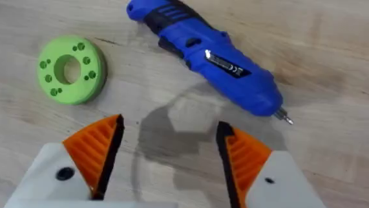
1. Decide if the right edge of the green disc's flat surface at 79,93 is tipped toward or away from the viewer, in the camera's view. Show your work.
Normal (right, down, forward): x=-0.08, y=0.01, z=-1.00
Result: toward
